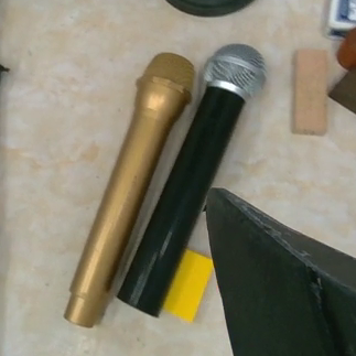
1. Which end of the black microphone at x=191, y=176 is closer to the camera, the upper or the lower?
lower
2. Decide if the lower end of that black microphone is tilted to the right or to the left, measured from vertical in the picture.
left
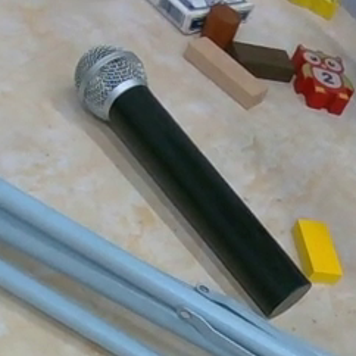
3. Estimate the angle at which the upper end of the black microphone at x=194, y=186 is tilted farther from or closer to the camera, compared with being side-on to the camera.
25 degrees farther
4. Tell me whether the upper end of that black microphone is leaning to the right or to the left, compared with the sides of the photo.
left
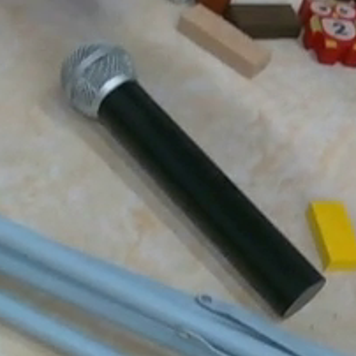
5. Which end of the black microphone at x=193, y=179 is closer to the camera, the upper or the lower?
lower
